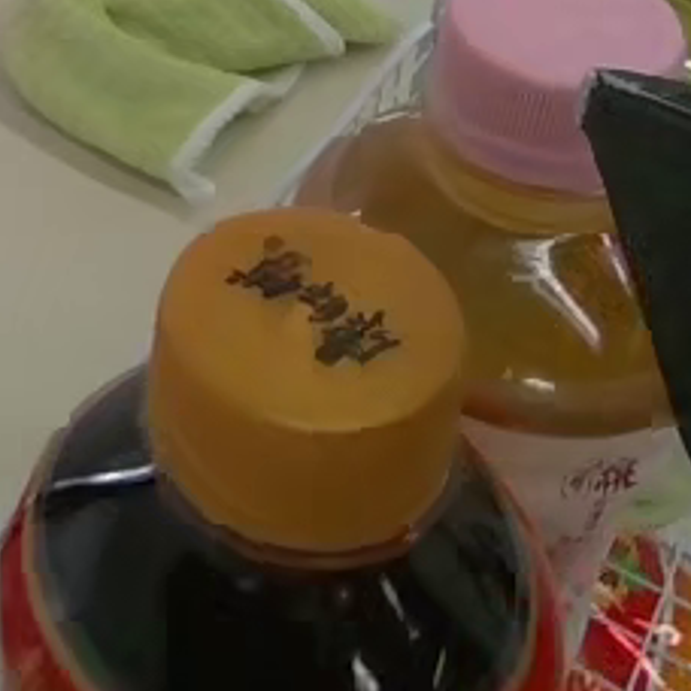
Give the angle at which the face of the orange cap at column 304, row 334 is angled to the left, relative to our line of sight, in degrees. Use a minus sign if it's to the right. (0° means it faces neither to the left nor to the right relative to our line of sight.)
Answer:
-11
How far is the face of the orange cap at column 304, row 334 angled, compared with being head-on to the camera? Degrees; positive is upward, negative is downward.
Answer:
34
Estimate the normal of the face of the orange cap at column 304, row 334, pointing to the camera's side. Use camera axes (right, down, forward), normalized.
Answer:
(0.18, -0.55, -0.82)
